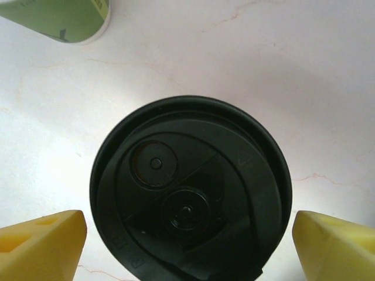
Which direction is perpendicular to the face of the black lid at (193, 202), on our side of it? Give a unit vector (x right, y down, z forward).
(-0.06, 0.05, -1.00)
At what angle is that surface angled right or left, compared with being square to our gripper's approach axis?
Left by 3°
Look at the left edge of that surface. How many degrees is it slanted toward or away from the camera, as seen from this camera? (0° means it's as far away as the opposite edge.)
Away from the camera by 2°
